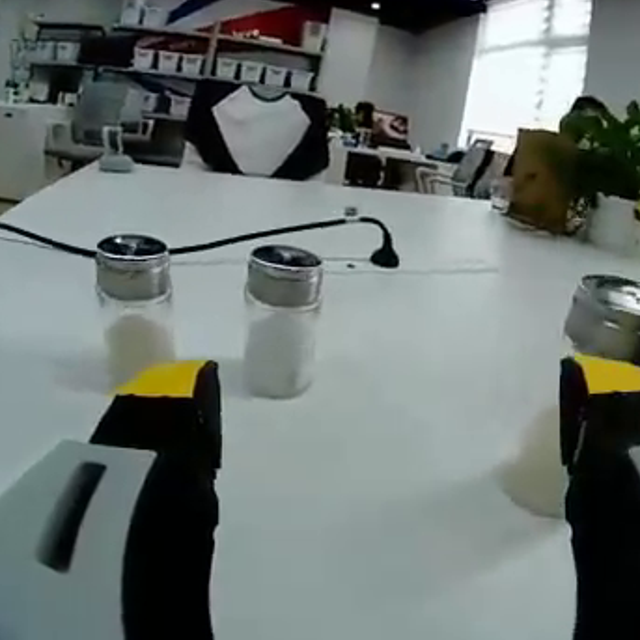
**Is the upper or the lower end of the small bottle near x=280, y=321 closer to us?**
Upper.

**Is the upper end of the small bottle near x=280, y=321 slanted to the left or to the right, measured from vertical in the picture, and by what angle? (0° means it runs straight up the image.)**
6° right.

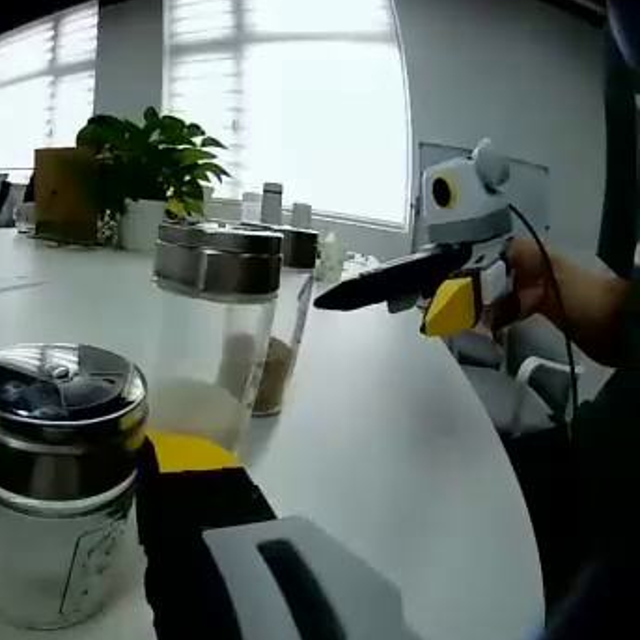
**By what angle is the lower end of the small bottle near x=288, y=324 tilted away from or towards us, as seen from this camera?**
16° away.

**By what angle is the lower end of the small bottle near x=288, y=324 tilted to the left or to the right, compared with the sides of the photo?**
13° left.

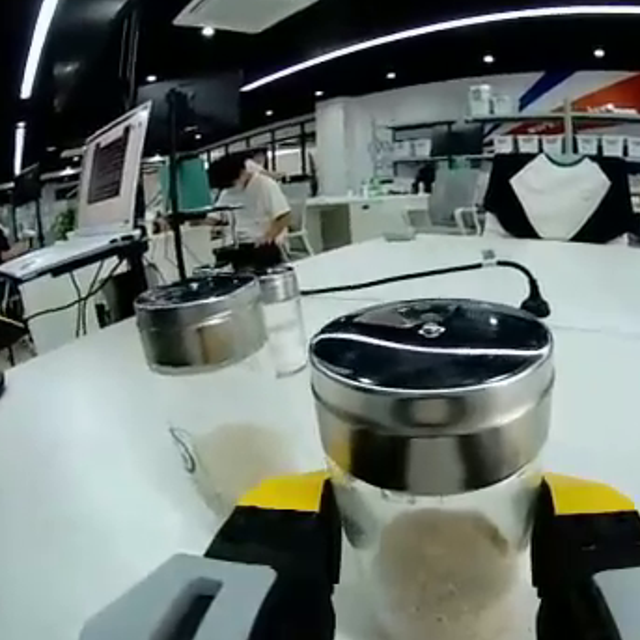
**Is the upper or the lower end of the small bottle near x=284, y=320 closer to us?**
Upper.

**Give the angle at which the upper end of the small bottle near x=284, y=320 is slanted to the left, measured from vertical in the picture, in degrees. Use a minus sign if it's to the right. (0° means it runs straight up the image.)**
9

